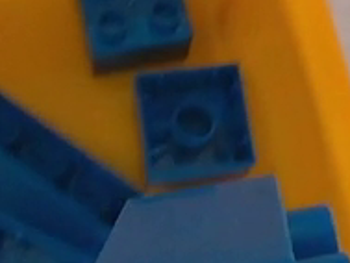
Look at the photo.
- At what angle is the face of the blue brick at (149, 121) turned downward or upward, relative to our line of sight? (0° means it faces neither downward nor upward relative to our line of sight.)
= up by 12°
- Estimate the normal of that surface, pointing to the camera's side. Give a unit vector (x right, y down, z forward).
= [0.04, -0.19, -0.98]
